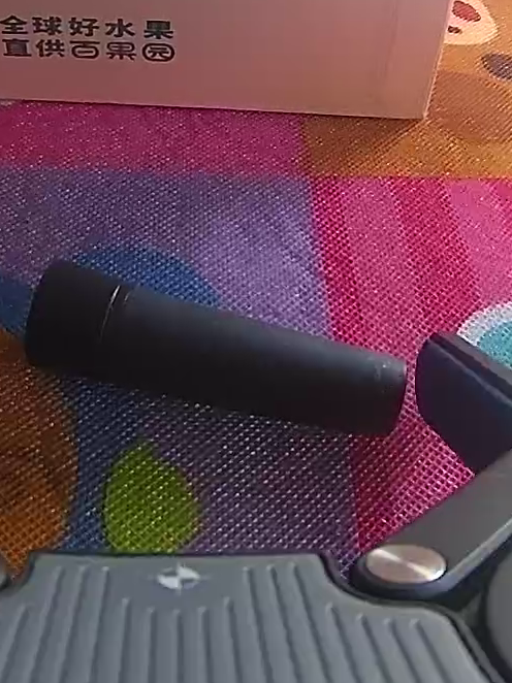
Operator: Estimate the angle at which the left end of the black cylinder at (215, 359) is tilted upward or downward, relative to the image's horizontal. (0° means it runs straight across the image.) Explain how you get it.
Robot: Ends: left (30, 308); right (402, 402)
Result: Up by 14°.
